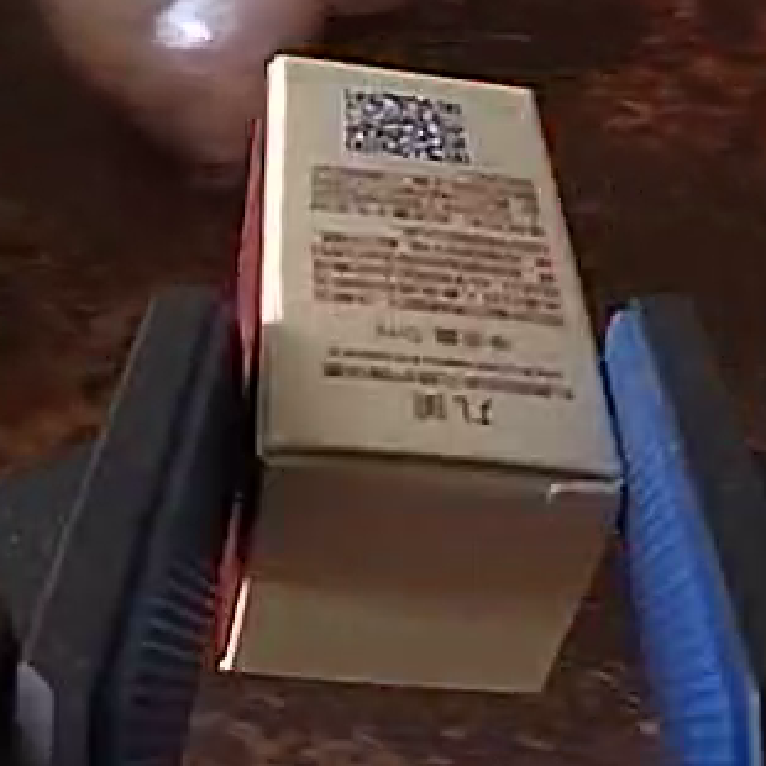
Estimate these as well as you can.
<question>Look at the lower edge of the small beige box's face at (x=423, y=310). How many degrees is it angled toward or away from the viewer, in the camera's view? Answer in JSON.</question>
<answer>{"direction": "toward", "degrees": 37}</answer>
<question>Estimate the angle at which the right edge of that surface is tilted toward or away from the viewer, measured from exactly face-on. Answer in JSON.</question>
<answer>{"direction": "away", "degrees": 8}</answer>
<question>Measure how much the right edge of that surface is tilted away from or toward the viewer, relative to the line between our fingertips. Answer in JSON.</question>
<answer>{"direction": "away", "degrees": 5}</answer>
